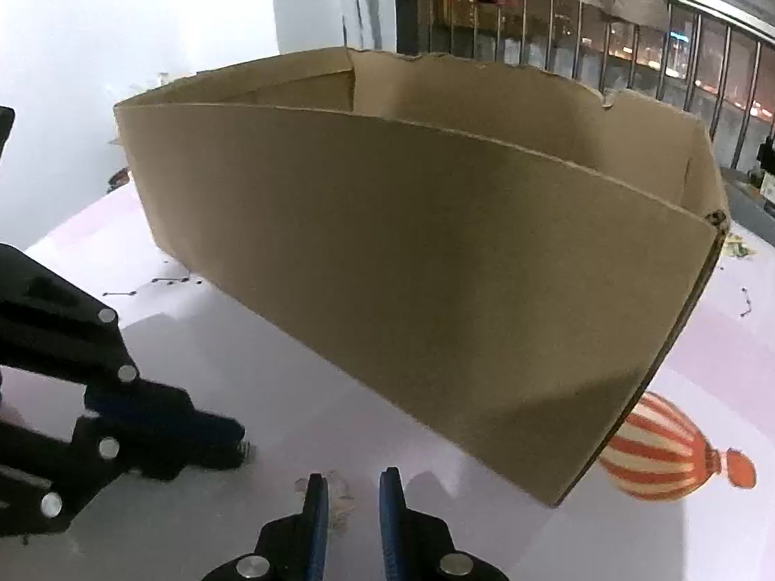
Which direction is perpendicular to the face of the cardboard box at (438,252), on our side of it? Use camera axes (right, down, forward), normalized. x=-0.63, y=0.49, z=-0.60
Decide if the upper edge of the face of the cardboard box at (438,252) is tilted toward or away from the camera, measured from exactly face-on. toward the camera
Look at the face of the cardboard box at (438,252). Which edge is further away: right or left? the left edge
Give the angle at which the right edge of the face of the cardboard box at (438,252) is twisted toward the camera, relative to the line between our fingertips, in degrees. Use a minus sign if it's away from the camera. 42
